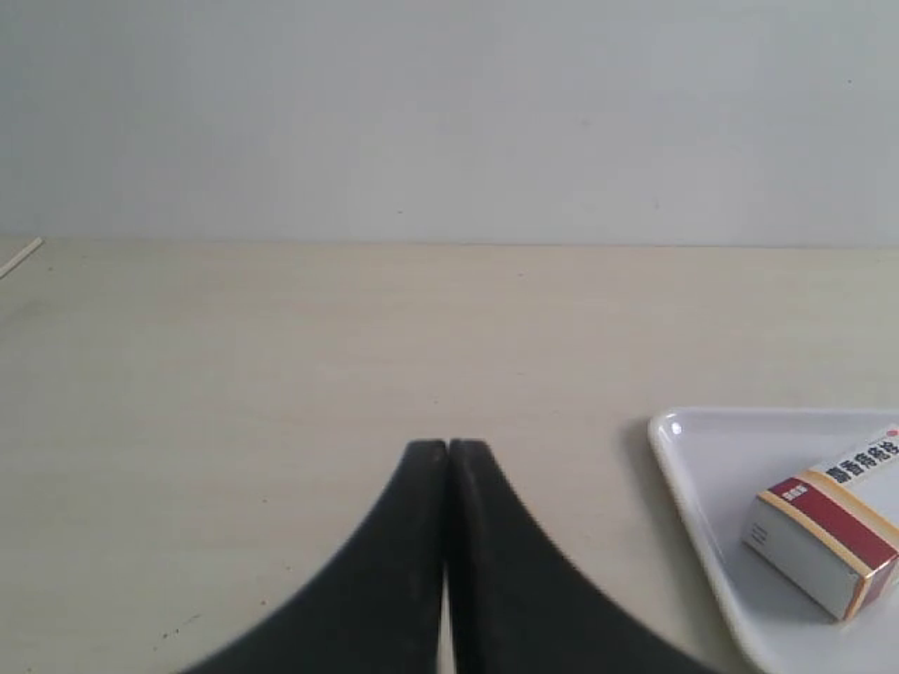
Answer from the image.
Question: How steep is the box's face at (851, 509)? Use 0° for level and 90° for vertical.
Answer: 2 degrees

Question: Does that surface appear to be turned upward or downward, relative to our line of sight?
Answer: upward

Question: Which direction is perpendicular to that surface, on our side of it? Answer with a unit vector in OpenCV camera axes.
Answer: (0.06, -0.86, -0.52)

